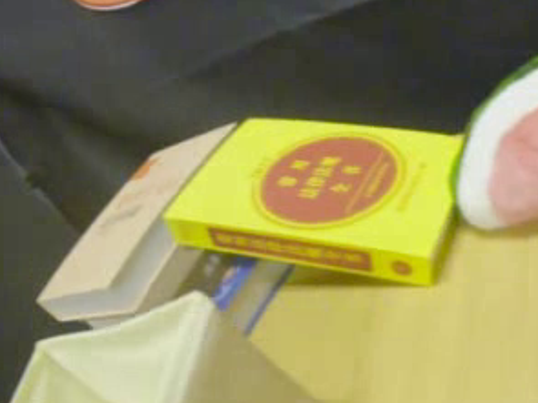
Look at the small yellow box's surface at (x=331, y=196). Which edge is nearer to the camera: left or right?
the right edge

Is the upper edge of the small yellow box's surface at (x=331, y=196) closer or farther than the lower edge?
farther

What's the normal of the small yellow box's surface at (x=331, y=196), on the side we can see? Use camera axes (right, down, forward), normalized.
x=-0.24, y=-0.73, z=-0.64

